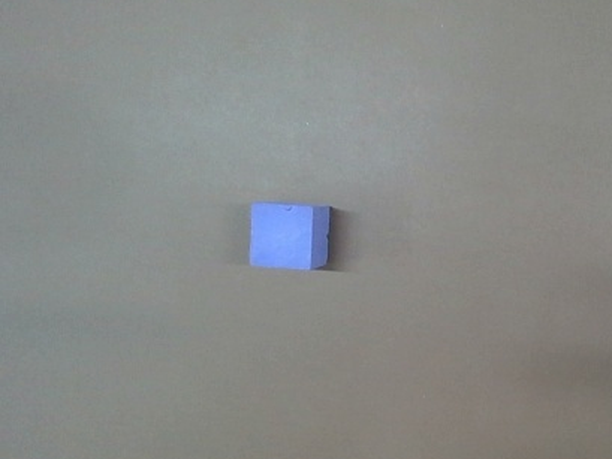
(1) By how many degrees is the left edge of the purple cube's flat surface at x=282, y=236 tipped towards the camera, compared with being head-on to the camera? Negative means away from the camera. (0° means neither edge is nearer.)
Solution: -19
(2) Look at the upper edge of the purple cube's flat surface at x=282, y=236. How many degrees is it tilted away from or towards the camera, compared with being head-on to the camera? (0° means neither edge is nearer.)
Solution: Towards by 4 deg.
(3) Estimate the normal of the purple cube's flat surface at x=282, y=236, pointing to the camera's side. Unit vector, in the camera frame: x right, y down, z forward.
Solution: [-0.29, 0.05, -0.96]
